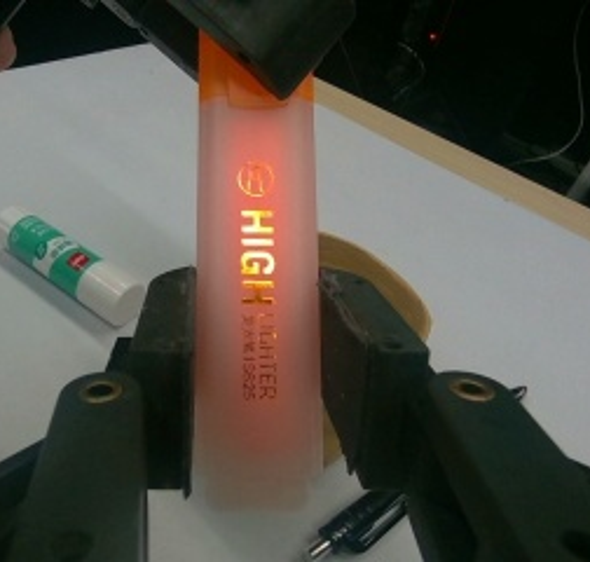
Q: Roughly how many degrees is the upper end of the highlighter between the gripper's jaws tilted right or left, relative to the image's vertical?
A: 0 deg
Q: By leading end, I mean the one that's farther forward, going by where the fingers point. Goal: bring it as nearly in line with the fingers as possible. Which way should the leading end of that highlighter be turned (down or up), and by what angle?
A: turn it 70 deg down
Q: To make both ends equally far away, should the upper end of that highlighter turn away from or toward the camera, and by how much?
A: turn it 4 deg toward the camera
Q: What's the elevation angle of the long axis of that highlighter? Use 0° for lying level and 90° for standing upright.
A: 44 deg
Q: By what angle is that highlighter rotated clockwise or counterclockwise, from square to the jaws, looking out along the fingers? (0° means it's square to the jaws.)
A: 0 deg
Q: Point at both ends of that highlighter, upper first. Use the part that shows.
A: column 259, row 33 and column 259, row 509
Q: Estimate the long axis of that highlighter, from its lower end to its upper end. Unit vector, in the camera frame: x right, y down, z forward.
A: x=0.00, y=-1.00, z=0.04
